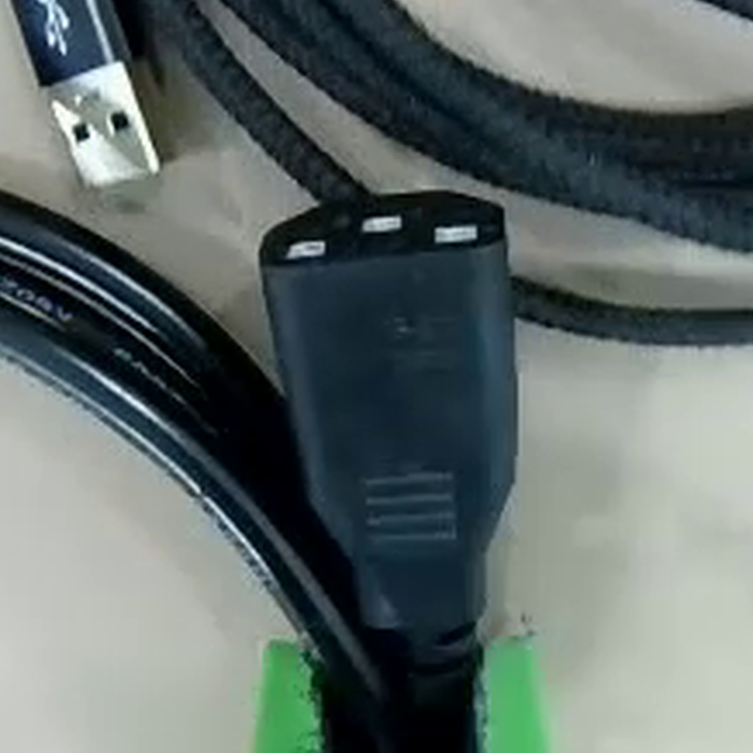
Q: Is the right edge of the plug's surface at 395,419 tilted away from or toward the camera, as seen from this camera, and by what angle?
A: 1° toward.
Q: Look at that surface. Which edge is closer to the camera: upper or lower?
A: Upper.
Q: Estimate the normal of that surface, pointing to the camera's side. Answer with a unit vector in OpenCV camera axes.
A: x=-0.03, y=0.44, z=-0.90
